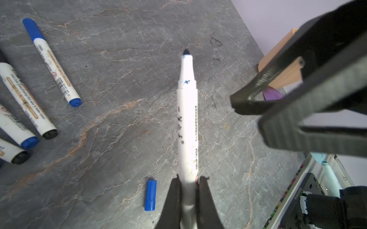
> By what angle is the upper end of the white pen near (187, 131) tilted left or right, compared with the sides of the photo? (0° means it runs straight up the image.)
left by 1°
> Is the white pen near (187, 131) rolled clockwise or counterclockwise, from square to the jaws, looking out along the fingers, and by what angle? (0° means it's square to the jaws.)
counterclockwise by 1°
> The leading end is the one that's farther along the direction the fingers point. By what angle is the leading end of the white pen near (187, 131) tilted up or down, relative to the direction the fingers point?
up by 69°
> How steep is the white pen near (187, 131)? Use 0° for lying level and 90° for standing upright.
25°
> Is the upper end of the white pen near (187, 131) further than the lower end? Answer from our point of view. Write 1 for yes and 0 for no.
0
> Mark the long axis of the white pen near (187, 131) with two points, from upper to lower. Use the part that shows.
(186, 49) and (189, 228)
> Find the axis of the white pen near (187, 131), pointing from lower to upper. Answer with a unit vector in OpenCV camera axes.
x=-0.02, y=-0.99, z=-0.10
